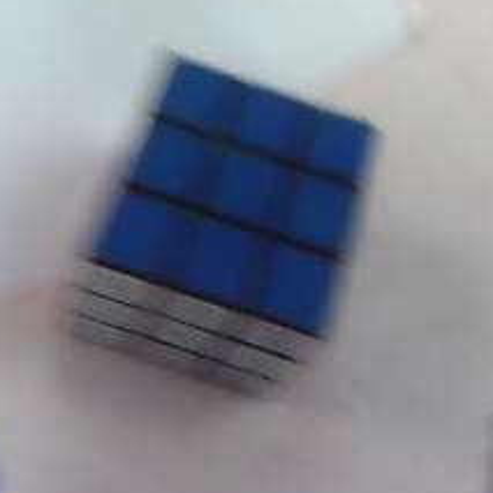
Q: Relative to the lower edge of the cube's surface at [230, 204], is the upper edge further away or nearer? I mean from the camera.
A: Further away
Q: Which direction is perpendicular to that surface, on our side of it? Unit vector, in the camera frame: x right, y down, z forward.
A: (0.18, -0.36, -0.92)
